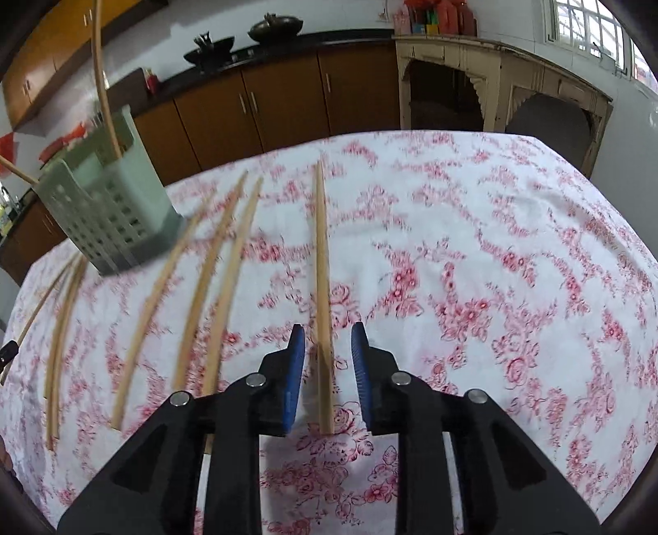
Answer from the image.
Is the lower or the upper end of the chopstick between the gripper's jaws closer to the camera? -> The lower end.
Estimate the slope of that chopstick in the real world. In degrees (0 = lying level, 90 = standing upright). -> 1 deg.
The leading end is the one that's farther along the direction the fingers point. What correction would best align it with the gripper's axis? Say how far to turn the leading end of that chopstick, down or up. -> Turn it down by 34 deg.
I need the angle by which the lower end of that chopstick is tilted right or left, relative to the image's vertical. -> Right by 2 deg.
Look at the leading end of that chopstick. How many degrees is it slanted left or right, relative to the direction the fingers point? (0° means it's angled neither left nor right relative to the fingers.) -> Left by 3 deg.
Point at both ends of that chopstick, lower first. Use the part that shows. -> (327, 434) and (319, 161)
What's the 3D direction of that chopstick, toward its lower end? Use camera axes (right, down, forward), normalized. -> [0.04, 0.75, -0.65]
